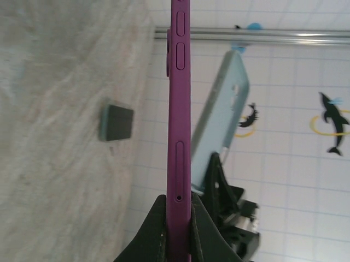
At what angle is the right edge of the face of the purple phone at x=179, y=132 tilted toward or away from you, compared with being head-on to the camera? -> 8° away
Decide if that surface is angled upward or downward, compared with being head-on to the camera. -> Up
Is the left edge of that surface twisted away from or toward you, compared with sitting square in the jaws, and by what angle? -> 7° toward
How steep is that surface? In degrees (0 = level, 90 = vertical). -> 75°
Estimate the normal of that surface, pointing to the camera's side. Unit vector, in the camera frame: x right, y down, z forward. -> x=0.11, y=-0.18, z=-0.98
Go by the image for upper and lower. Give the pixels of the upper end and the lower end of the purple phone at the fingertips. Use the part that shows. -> x=180, y=0 and x=178, y=261
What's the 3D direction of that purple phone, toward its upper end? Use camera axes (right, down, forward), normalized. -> x=0.01, y=-0.98, z=0.18
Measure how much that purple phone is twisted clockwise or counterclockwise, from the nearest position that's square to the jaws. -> 2° CW
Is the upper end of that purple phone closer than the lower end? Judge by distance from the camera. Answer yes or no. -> No
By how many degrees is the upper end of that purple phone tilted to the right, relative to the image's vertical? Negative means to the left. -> 1
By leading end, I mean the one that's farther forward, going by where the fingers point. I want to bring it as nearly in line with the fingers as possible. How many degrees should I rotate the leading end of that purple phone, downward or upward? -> Turn it 52° down
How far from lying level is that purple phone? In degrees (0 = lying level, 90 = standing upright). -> 7°
